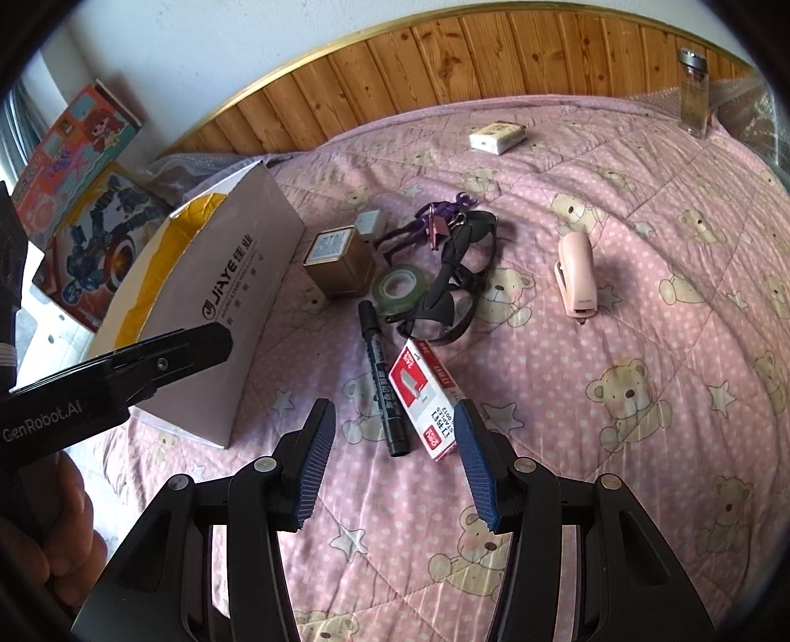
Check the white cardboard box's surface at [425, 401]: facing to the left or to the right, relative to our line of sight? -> left
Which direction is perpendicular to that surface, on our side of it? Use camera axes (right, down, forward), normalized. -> x=-0.81, y=-0.06, z=-0.59
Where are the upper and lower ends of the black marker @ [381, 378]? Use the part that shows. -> [363, 300] and [401, 456]
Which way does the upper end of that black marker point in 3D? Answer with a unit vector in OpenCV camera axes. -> x=-0.23, y=-0.74, z=0.64
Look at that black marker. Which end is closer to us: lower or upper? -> lower
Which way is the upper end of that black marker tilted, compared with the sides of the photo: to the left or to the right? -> left
